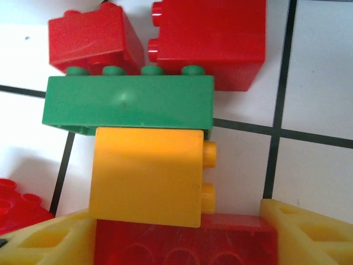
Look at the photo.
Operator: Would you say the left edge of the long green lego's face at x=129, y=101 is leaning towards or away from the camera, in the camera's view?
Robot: away from the camera
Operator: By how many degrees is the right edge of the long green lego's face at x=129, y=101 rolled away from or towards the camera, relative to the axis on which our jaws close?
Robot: towards the camera by 7 degrees
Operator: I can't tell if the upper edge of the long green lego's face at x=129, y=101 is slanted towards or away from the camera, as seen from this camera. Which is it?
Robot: away from the camera
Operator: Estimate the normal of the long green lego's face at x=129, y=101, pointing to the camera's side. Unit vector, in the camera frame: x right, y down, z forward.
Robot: [-0.13, -0.16, -0.98]
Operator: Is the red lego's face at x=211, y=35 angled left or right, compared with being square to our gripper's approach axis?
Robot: left
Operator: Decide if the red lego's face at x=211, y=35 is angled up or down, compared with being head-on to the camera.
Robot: up
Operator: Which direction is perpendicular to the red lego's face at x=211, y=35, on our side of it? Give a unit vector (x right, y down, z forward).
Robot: [-0.13, -0.12, -0.98]
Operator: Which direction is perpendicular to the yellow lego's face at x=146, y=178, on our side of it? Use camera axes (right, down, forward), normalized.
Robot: [-0.12, -0.14, -0.98]
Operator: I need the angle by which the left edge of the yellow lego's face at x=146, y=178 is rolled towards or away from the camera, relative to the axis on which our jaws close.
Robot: away from the camera by 6 degrees
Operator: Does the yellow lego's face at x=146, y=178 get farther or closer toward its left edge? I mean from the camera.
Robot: farther
